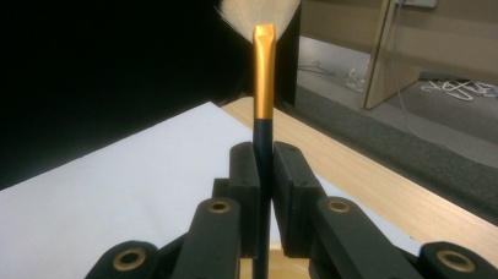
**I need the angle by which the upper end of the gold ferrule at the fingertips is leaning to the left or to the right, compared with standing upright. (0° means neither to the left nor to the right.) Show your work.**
Ends: upper <264, 25>; lower <263, 118>
Axis, lower to upper (right, down, forward): (0.01, -1.00, -0.06)
Up: (-0.06, -0.79, -0.61)
Result: to the right by 3 deg

